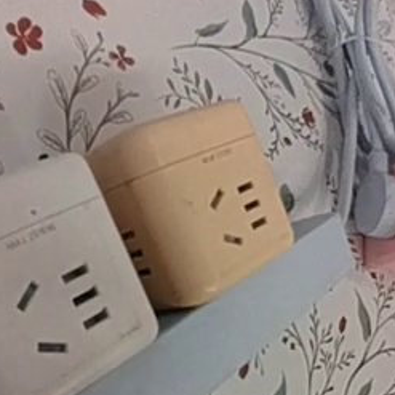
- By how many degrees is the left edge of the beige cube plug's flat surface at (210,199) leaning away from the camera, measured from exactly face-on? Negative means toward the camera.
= -41
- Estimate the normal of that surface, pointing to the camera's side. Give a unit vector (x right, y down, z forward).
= (0.62, -0.19, -0.76)
